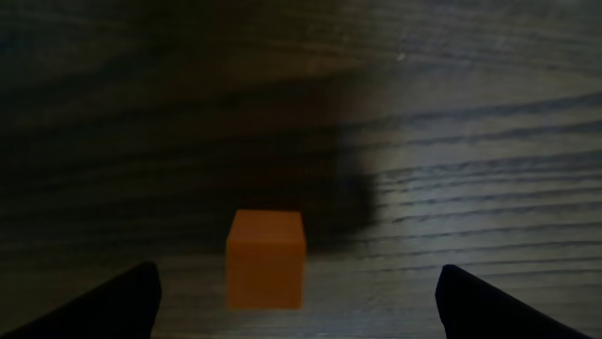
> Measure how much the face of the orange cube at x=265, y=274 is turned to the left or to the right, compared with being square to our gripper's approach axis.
To the right by 6 deg
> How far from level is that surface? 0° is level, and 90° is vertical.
3 deg
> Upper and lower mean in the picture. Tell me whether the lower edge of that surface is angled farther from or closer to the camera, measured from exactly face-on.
Farther from the camera
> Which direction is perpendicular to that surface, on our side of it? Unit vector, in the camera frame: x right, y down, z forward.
(0.05, 0.21, -0.98)
